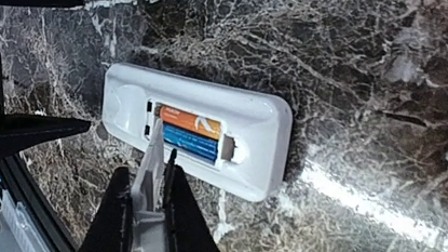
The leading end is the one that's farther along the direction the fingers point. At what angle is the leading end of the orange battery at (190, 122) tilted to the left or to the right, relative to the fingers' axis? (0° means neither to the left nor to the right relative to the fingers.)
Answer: 41 degrees to the left.
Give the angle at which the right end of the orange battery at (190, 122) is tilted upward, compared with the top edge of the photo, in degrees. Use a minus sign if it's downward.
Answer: -18
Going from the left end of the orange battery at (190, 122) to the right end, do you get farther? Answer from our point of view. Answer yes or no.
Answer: No.
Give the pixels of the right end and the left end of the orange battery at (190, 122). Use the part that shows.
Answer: (221, 131) and (159, 112)
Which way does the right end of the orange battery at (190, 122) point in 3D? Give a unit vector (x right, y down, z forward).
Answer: x=0.76, y=0.23, z=-0.61
